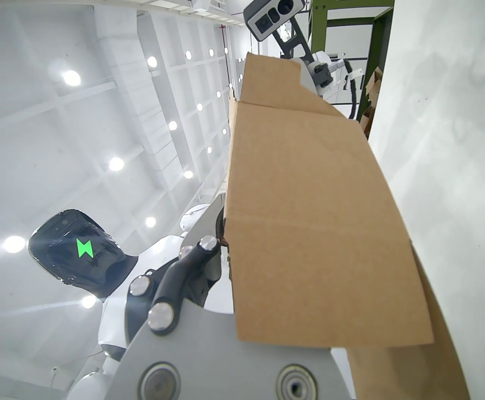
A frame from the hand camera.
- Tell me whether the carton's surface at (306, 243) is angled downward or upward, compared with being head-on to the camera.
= Up
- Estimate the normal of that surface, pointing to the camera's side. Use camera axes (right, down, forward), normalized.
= [0.06, -0.49, -0.87]
